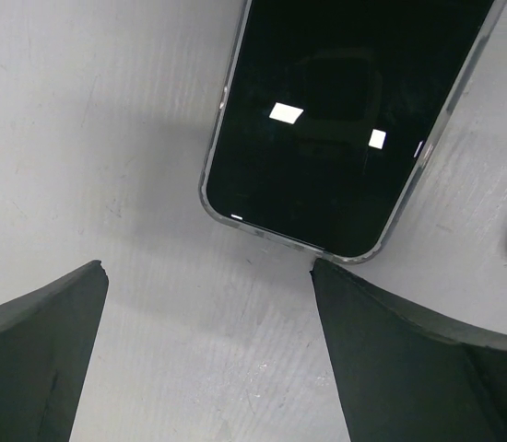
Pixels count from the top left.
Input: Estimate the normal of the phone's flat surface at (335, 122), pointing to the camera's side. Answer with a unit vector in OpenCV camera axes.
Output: x=-0.18, y=0.32, z=-0.93
